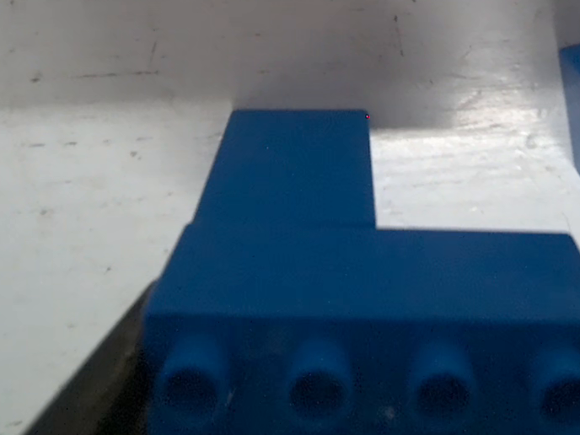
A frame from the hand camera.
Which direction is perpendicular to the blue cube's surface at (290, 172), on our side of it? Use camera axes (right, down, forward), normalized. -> x=-0.01, y=-0.81, z=-0.58
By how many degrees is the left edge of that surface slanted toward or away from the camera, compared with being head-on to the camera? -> away by 1°
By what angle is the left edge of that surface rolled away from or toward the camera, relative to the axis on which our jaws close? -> toward by 3°
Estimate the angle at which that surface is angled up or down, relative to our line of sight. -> up by 58°
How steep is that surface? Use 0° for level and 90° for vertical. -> 89°
